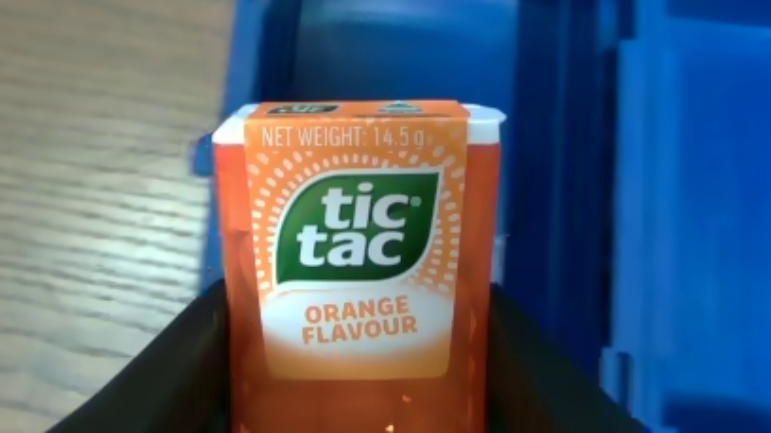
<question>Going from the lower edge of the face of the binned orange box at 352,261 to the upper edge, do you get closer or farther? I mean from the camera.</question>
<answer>Closer</answer>
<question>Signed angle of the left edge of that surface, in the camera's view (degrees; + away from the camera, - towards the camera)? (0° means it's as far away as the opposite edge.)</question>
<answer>0</answer>
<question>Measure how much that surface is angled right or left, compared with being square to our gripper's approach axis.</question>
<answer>Right by 3 degrees</answer>
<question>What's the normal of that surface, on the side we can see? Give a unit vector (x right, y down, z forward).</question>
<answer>x=0.05, y=0.31, z=-0.95</answer>
